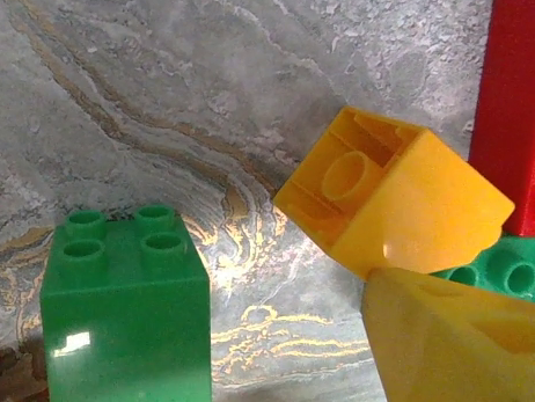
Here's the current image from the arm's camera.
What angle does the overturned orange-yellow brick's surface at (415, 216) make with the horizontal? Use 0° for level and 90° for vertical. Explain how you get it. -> Normal (right, down, forward): [0.30, 0.30, -0.91]
Up: [0.34, 0.34, -0.88]
Result: 4 degrees
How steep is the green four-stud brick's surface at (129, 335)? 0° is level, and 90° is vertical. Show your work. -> Normal (right, down, forward): [0.34, 0.30, -0.89]
Up: [0.34, 0.34, -0.88]
Result: 2 degrees
